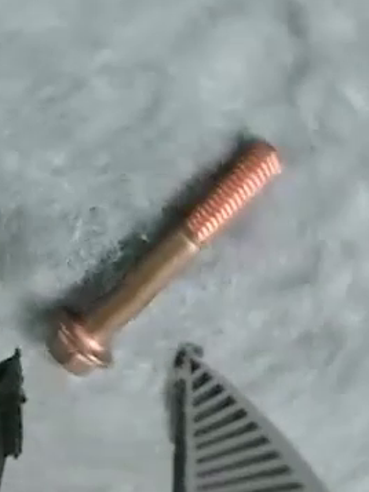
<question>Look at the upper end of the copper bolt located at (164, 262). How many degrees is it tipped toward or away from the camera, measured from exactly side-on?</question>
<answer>14 degrees toward the camera.</answer>
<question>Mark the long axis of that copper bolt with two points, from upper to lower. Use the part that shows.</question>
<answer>(275, 150) and (62, 365)</answer>
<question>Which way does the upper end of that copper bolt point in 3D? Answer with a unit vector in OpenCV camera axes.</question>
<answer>x=0.68, y=-0.71, z=-0.18</answer>
